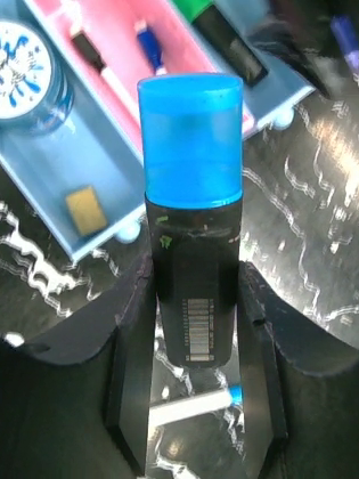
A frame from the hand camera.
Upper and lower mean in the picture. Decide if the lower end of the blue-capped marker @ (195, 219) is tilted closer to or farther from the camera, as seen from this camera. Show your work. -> Ends: lower (197, 367); upper (193, 74)
Axis, upper to lower (right, down, forward): [0.03, 0.80, 0.59]
Result: farther
